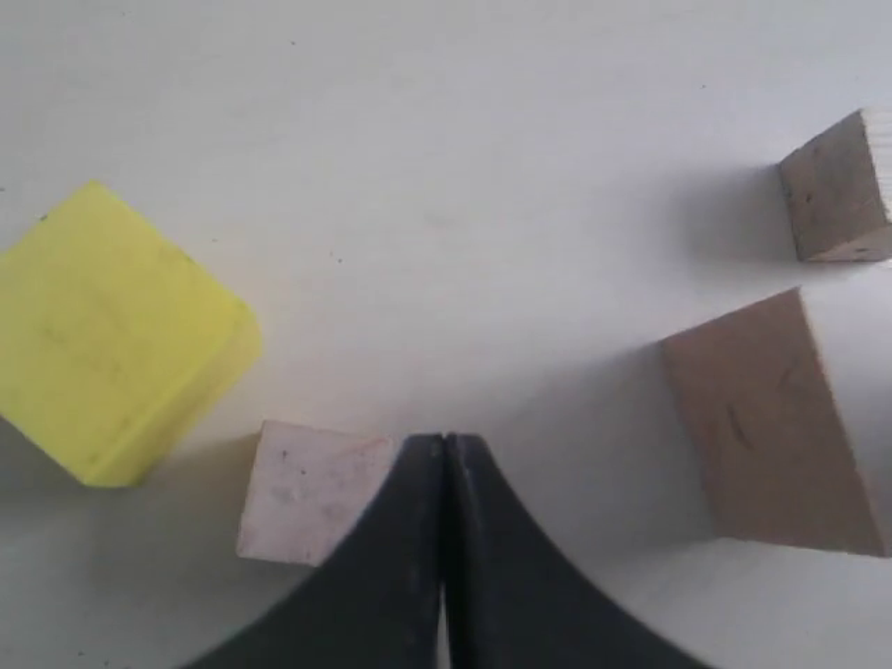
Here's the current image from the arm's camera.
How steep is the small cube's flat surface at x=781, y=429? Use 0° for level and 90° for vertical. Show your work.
Normal (right, down, forward): [-0.97, 0.14, -0.18]
Up: [0.22, -0.21, -0.95]
Result: 86°.
